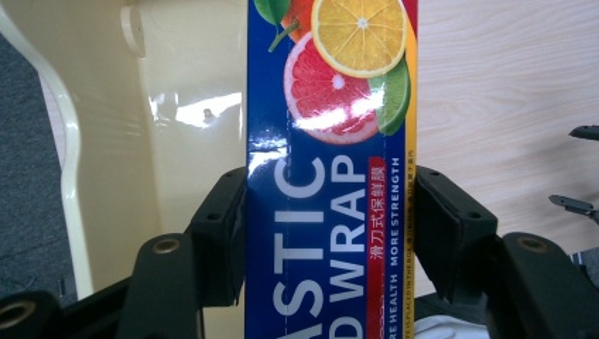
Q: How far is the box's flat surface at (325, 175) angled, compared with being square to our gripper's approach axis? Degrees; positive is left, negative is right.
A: -3
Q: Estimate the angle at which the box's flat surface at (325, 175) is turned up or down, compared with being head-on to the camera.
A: 1° down
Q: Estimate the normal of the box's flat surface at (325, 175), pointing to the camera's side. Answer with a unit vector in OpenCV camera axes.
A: [0.05, -0.01, -1.00]
